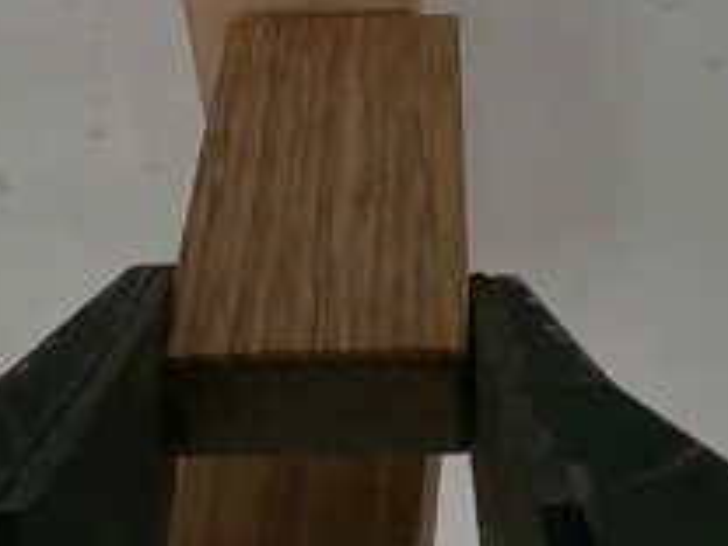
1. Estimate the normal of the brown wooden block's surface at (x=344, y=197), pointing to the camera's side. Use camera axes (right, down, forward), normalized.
(-0.03, -0.71, -0.70)
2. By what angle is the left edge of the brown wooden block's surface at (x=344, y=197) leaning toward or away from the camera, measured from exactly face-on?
3 deg away from the camera.
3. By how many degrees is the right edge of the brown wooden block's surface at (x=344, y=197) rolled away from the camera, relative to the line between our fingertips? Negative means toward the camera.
-1
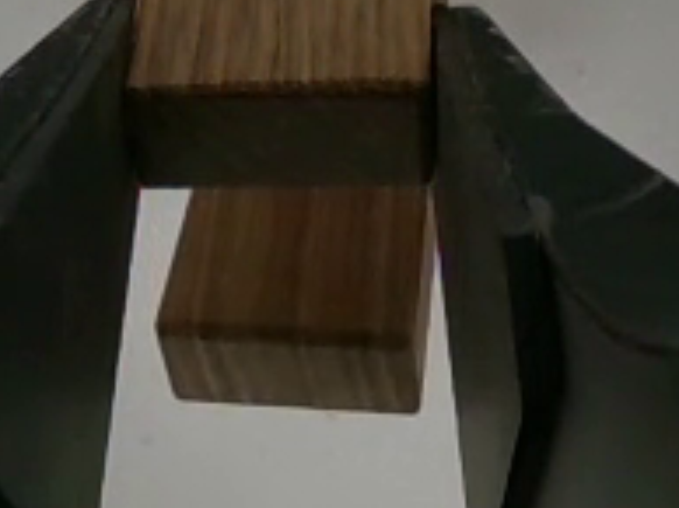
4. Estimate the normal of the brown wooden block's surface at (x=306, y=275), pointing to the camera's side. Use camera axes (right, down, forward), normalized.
(-0.08, -0.46, -0.89)
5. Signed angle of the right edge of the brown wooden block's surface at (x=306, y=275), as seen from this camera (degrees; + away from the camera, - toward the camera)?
-7
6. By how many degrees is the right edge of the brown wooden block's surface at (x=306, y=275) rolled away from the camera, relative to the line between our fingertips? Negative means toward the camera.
-4
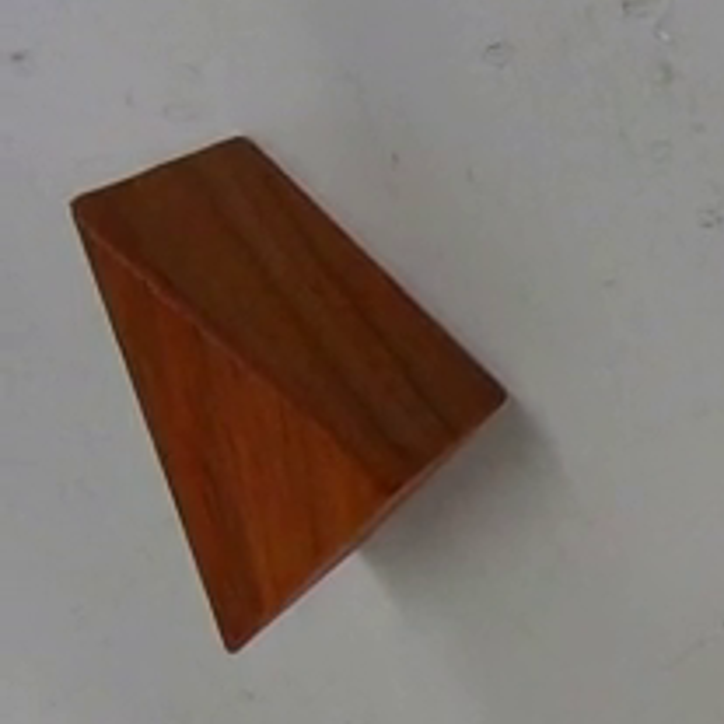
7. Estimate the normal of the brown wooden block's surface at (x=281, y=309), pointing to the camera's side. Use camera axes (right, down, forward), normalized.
(0.49, -0.56, -0.67)
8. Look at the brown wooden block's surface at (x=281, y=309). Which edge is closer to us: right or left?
The left edge.
